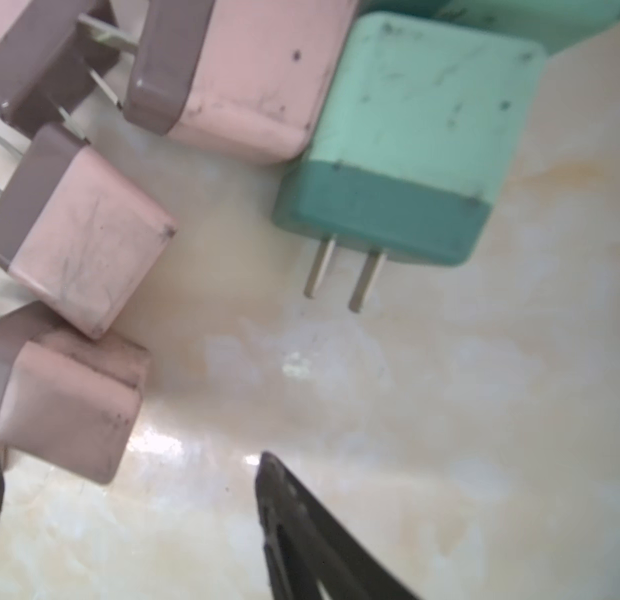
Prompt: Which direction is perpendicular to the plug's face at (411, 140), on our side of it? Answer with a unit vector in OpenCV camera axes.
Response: x=0.31, y=0.13, z=-0.94

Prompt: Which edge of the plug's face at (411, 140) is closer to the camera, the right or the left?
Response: Left.

